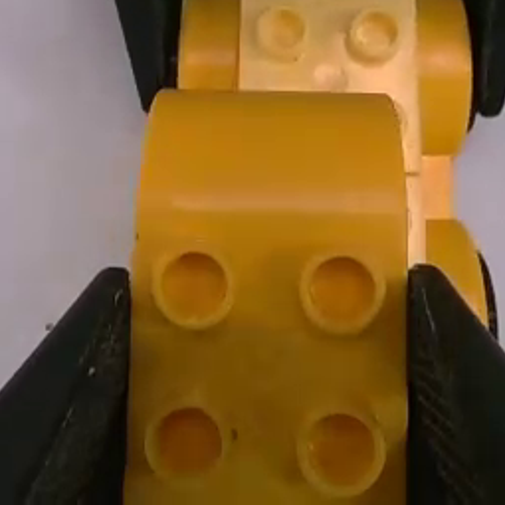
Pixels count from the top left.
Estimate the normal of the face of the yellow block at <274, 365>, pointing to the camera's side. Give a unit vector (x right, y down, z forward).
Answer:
x=-0.02, y=-0.02, z=-1.00
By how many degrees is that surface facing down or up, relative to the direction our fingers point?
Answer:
Up by 43 degrees.
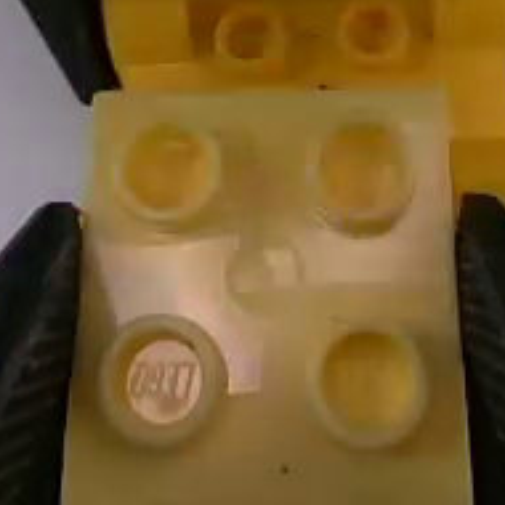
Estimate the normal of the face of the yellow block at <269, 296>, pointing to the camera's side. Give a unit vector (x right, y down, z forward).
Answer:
x=-0.04, y=-0.15, z=-0.99
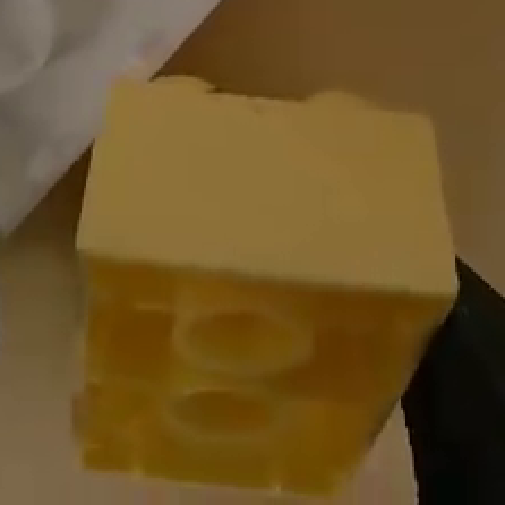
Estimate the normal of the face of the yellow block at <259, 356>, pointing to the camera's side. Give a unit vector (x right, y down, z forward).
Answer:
x=-0.03, y=0.81, z=-0.59
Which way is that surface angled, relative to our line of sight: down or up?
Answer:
Down.
